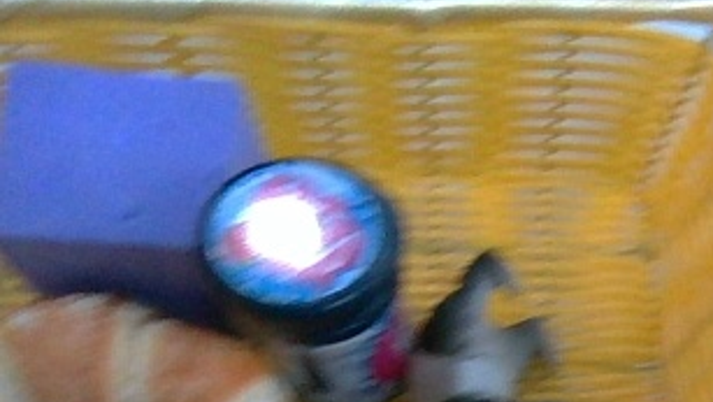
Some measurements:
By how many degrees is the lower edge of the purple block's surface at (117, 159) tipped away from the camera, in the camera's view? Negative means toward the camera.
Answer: -38
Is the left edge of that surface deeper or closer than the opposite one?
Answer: deeper
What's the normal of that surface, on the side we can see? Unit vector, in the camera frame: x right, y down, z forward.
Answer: x=-0.14, y=-0.57, z=-0.81
